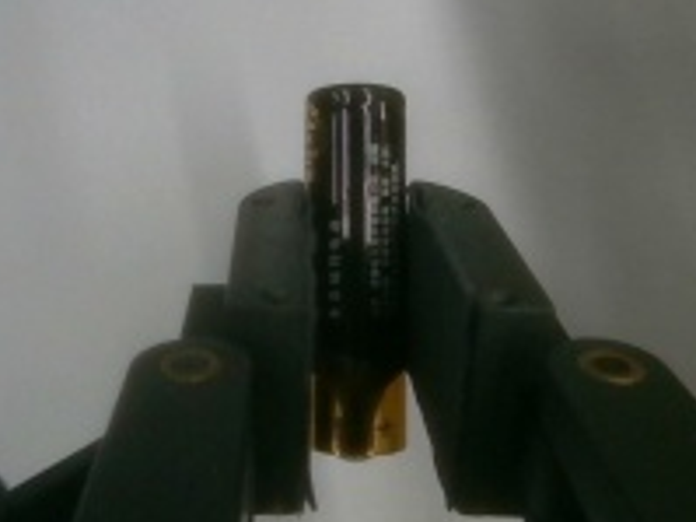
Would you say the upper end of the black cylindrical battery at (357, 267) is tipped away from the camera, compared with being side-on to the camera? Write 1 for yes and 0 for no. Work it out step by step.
Ends: upper (353, 85); lower (361, 457)
Axis, lower to upper (right, down, forward): [-0.02, -0.98, -0.18]
Result: 0
